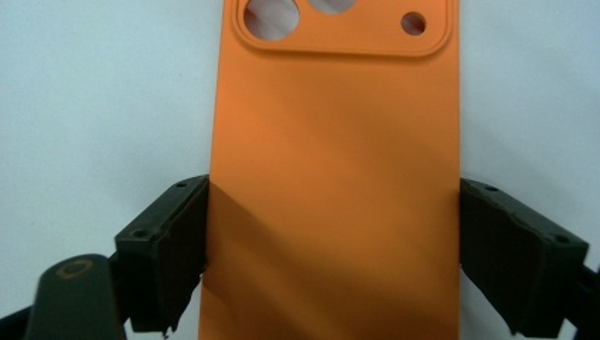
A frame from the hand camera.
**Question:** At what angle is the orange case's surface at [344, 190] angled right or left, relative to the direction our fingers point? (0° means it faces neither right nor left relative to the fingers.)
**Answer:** 2° left

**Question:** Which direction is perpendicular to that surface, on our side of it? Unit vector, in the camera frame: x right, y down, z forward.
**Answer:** [-0.03, -0.07, -1.00]

